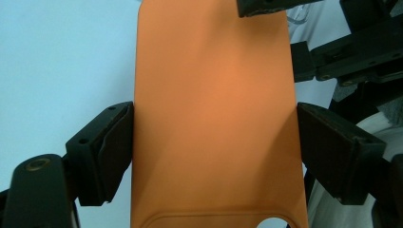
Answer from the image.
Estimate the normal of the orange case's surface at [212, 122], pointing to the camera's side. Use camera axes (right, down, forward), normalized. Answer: (0.01, -0.18, -0.98)
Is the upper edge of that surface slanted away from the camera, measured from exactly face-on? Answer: yes
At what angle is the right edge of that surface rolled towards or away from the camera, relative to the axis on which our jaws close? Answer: away by 1°
